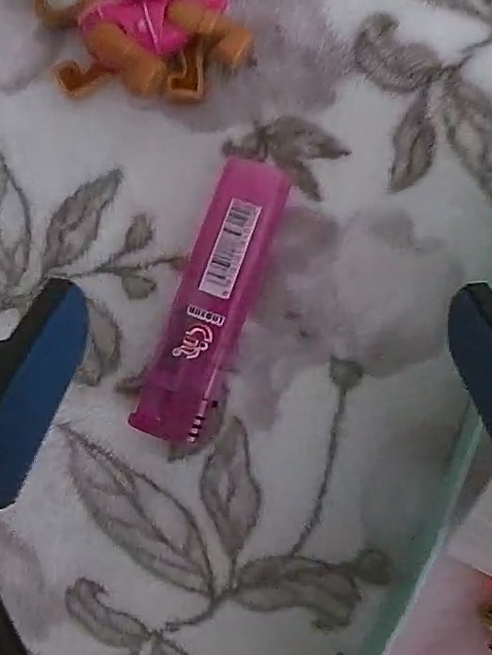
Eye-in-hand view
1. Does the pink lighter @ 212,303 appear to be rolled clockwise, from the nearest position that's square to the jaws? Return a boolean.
True
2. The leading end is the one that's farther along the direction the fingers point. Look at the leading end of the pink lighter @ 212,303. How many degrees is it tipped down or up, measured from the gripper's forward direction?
Up by 55°.
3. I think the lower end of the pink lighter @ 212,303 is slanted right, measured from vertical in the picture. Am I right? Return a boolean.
False
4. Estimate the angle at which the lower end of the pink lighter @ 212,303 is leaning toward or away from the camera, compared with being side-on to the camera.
Toward the camera by 1°.
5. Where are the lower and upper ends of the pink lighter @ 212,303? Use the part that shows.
162,443 and 261,160
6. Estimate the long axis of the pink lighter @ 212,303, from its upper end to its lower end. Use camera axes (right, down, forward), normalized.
(-0.32, 0.95, 0.00)
